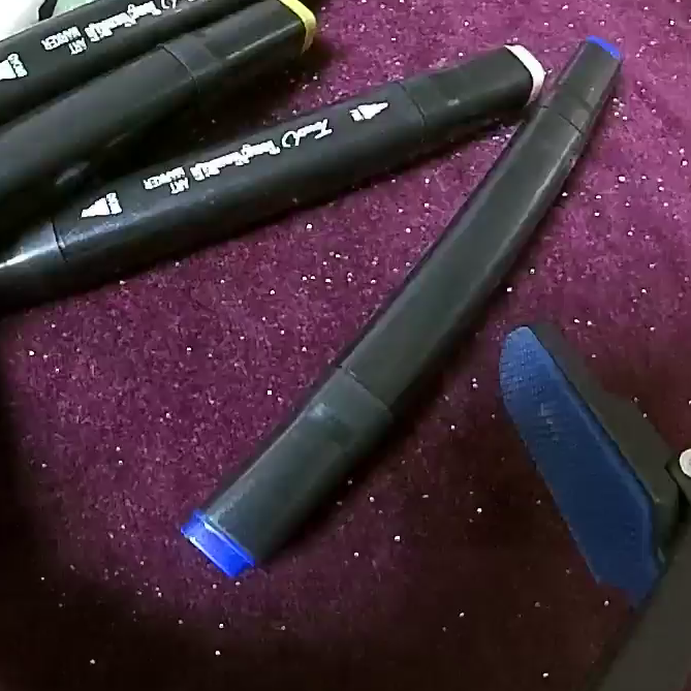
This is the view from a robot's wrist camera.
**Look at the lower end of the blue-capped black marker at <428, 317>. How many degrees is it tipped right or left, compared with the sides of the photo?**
left by 37°

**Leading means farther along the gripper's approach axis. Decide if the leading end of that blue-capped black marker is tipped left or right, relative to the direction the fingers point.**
right

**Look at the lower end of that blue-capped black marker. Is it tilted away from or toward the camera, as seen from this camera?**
toward the camera

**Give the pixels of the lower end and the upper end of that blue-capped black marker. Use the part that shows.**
<210, 562> and <607, 44>

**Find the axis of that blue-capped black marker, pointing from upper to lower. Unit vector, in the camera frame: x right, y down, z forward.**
x=-0.61, y=0.72, z=-0.33

